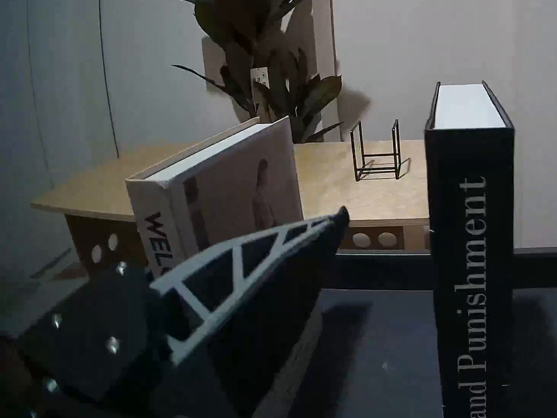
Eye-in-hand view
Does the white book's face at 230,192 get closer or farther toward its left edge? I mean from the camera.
closer
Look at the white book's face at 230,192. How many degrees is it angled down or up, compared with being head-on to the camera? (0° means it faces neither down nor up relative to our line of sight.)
down by 3 deg
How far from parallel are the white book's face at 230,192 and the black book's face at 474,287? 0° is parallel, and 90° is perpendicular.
88 deg
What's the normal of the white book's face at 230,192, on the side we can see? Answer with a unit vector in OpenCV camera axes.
x=0.90, y=0.03, z=-0.44
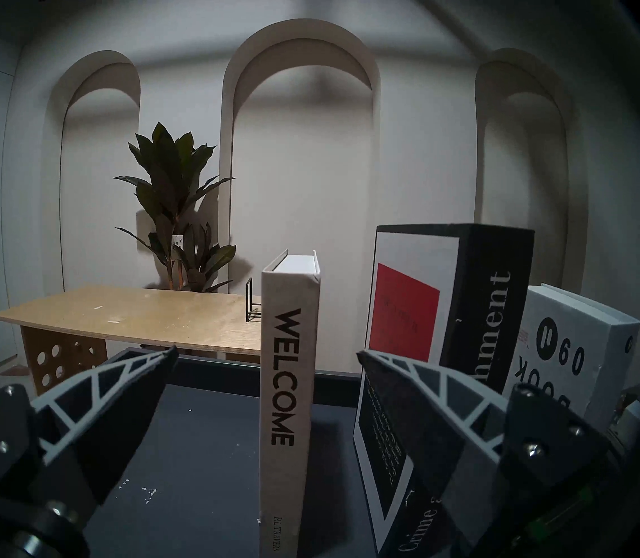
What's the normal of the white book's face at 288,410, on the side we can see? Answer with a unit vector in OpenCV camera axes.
x=0.04, y=0.17, z=-0.98
